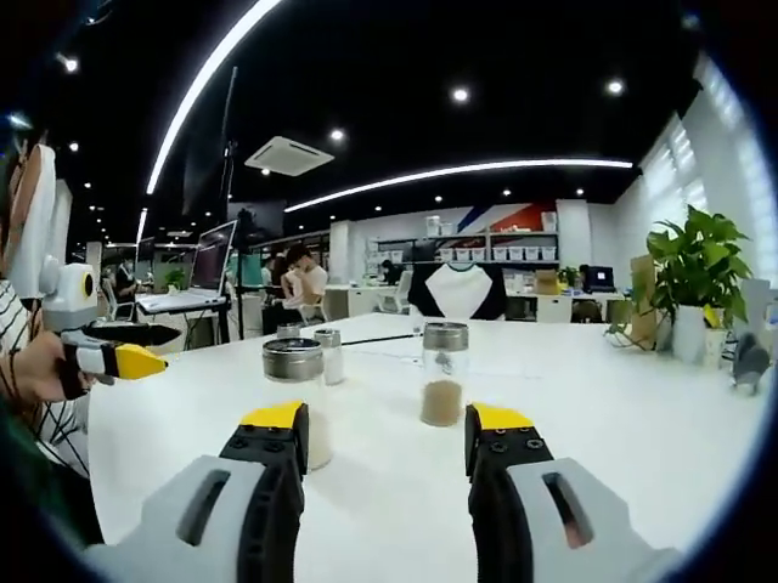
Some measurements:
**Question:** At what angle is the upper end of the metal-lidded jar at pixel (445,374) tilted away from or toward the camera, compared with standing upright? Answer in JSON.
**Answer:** {"direction": "away", "degrees": 1}

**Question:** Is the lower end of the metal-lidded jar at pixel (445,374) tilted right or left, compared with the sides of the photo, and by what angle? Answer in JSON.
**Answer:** {"direction": "left", "degrees": 4}

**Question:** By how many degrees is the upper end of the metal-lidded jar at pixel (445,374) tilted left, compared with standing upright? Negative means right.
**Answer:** -1

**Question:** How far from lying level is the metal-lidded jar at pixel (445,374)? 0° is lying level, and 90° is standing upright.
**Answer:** 89°

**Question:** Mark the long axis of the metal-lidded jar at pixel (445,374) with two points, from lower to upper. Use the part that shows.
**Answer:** (441,425) and (448,322)

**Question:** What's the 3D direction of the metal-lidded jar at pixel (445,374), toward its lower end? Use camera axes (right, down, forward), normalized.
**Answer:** [-0.01, 1.00, 0.04]

